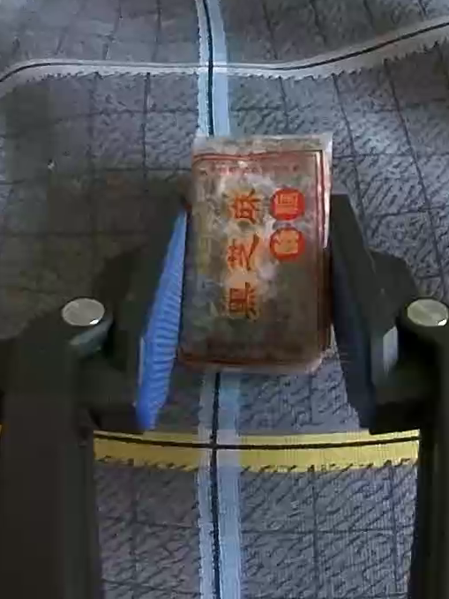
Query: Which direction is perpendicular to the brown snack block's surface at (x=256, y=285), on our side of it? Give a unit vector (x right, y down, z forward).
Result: x=-0.17, y=0.10, z=-0.98
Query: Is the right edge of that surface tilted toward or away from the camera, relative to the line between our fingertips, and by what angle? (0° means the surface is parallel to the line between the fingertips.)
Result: Toward by 7°.
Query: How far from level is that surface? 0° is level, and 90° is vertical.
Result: 24°.
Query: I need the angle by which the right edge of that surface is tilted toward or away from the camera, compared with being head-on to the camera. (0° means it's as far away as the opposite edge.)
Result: Toward by 7°.
